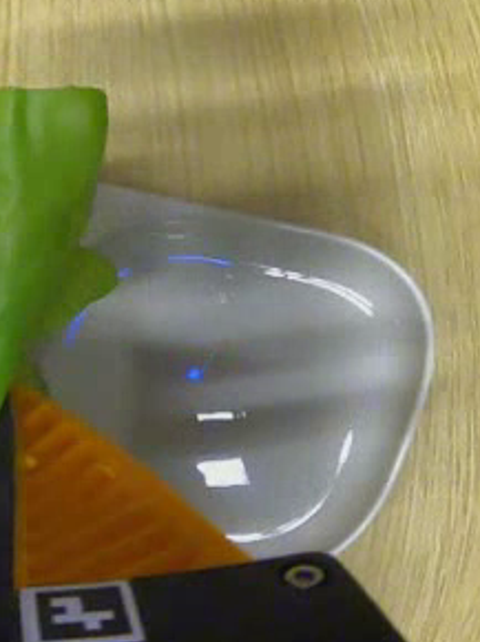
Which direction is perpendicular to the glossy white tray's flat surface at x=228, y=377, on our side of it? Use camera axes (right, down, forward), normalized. x=0.11, y=-0.01, z=-0.99
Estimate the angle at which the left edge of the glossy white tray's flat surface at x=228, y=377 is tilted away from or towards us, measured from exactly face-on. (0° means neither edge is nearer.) 5 deg towards us
